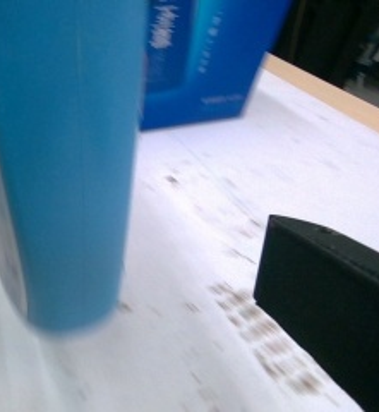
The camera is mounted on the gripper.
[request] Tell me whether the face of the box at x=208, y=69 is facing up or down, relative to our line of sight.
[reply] down
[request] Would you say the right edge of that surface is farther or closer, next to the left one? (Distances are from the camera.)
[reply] farther
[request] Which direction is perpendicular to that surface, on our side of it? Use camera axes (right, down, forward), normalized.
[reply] x=0.49, y=0.66, z=-0.57
